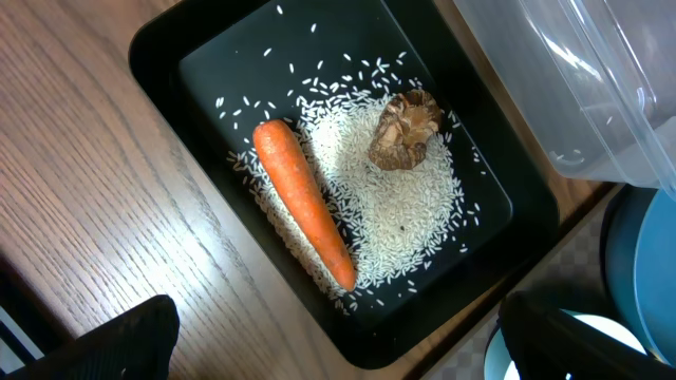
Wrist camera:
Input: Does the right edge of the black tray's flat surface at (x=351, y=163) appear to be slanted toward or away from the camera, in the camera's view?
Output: away
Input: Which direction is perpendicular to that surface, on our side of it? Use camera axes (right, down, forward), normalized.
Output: [0.11, 0.05, -0.99]
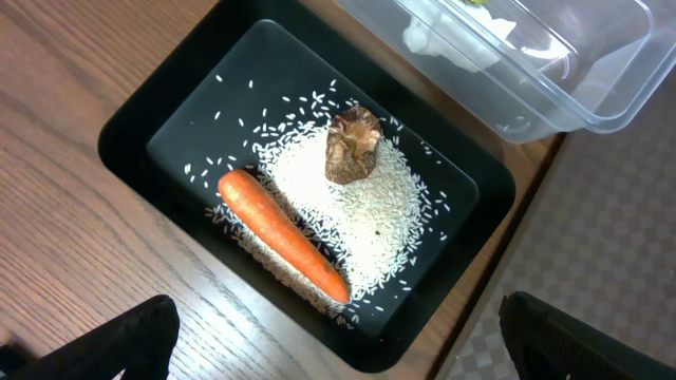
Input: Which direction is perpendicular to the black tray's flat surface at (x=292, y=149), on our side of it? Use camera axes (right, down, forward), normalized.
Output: [0.04, -0.09, -1.00]
